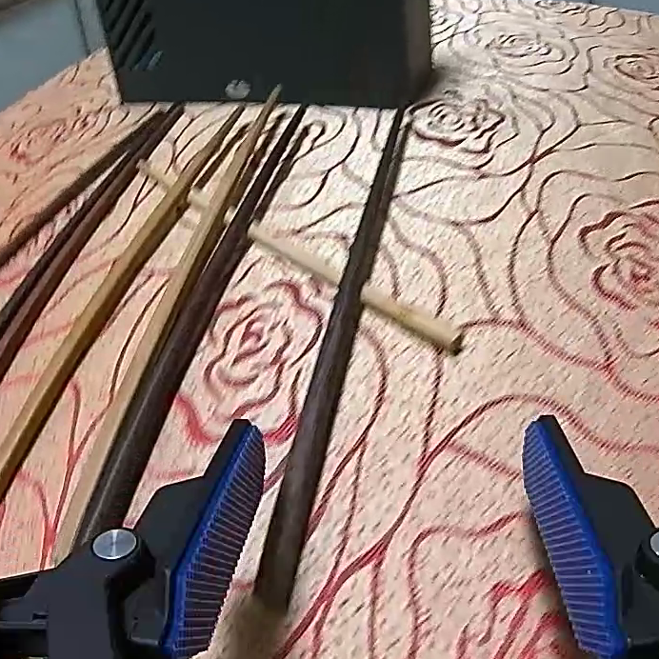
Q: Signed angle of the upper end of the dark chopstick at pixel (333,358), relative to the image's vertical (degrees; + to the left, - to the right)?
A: -15
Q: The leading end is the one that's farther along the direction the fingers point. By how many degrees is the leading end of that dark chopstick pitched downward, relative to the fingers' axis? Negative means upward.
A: -28
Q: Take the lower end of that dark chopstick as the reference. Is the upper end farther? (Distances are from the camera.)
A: yes
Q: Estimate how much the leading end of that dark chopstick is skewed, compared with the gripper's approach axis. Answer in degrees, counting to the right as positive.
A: 9
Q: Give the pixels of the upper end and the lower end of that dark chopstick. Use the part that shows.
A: (405,109) and (267,607)
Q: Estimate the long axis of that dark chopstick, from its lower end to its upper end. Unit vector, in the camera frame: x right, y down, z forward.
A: x=0.22, y=-0.72, z=0.66
